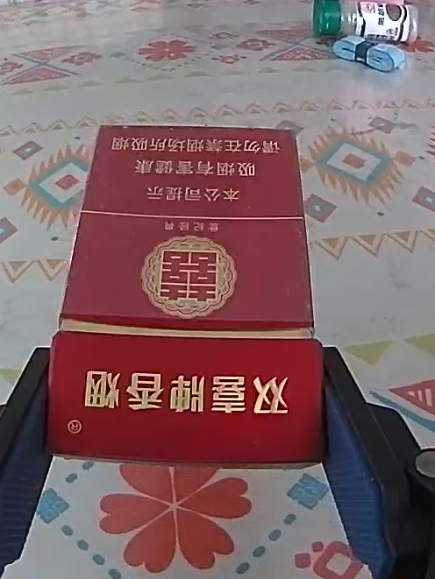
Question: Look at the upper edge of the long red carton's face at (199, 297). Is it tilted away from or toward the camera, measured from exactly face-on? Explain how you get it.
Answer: Normal (right, down, forward): (0.08, -0.49, -0.87)
Result: Away from the camera

